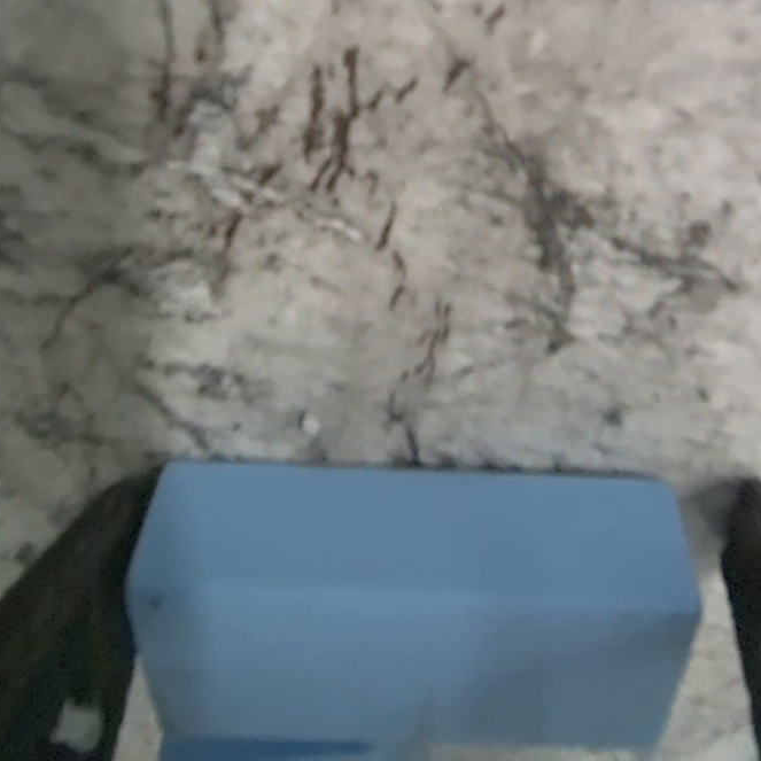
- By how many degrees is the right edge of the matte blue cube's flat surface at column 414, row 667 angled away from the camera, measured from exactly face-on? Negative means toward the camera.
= -2
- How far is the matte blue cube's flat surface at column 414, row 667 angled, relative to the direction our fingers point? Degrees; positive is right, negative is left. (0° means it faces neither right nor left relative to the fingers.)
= -1
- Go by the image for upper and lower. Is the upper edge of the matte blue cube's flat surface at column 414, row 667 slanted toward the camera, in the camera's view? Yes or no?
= yes
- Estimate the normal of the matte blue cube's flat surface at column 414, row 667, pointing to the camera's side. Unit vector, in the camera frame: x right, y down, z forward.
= x=-0.05, y=0.70, z=-0.71
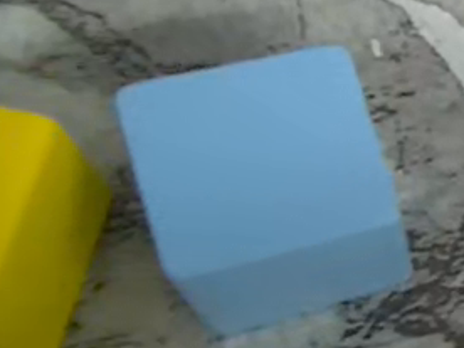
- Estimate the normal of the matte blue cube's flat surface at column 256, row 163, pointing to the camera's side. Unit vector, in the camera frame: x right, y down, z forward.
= x=-0.13, y=-0.32, z=-0.94
